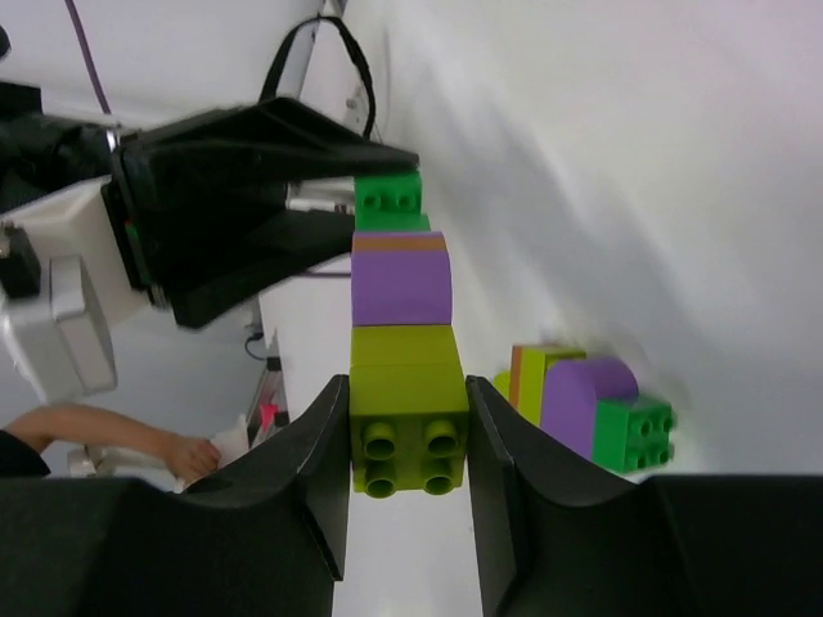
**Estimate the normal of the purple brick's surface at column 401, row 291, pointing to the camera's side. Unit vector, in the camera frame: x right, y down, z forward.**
x=0.08, y=-0.25, z=-0.97

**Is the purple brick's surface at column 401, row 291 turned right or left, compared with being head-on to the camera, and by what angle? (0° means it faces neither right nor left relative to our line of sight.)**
right by 4°

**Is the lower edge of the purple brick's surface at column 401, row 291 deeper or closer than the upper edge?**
closer

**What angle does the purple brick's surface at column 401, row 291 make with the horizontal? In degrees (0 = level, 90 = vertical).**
68°

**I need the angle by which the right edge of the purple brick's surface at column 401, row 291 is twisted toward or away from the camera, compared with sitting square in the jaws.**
away from the camera by 5°

